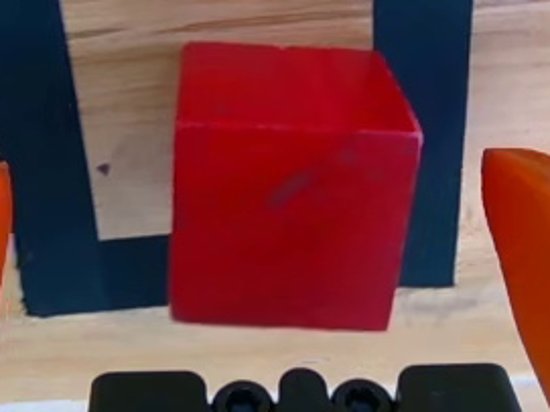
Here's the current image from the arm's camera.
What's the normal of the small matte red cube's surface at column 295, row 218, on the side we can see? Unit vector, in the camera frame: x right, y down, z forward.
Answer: x=0.08, y=0.50, z=-0.86
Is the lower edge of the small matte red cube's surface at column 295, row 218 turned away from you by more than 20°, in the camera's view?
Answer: Yes
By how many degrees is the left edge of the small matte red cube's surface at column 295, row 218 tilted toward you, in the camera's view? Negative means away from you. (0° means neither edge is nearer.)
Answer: 7
